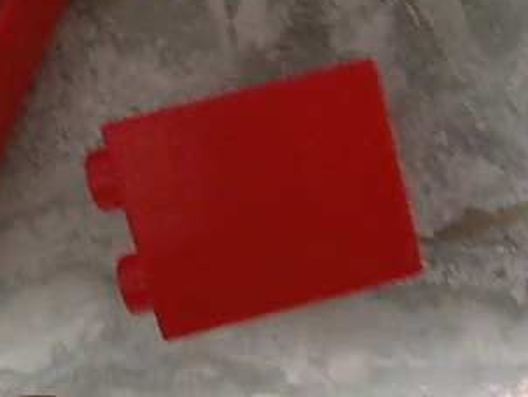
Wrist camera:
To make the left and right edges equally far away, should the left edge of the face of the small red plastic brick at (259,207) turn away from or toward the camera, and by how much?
Turn it 2 deg toward the camera.
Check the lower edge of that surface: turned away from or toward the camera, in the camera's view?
Away from the camera.
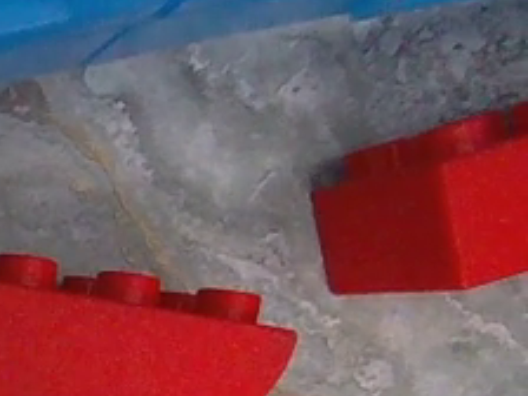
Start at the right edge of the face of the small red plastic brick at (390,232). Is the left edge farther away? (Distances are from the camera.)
Yes.
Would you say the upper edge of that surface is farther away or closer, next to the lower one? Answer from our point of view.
Closer.
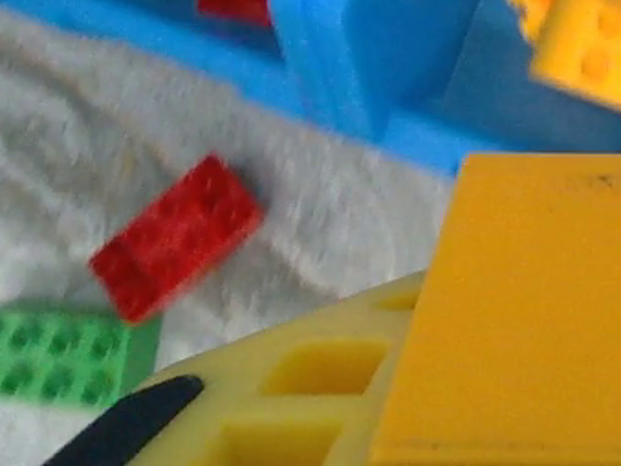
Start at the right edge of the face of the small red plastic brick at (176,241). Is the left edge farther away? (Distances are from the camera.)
Yes.
